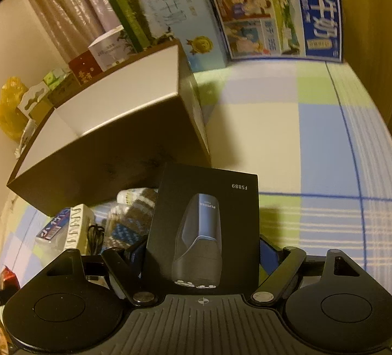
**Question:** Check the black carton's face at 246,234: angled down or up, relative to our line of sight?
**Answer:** up

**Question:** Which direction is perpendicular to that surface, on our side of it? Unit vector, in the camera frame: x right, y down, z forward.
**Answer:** (0.04, -0.52, -0.85)

